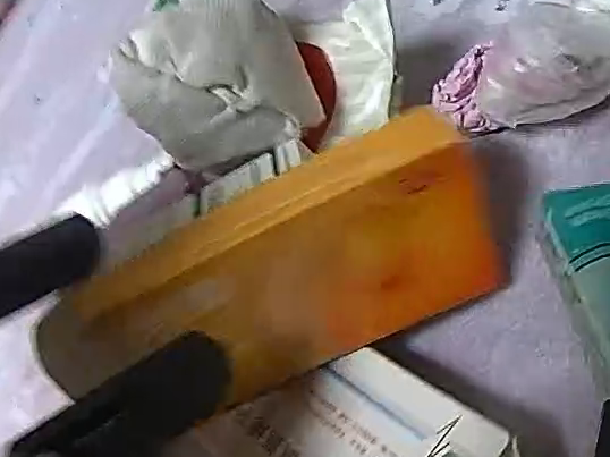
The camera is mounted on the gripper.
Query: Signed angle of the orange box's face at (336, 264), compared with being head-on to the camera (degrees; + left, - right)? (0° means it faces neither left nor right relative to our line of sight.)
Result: -11
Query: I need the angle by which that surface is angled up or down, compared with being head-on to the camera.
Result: down by 29 degrees
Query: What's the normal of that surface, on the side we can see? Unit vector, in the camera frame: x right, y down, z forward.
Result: (0.11, 0.44, -0.89)
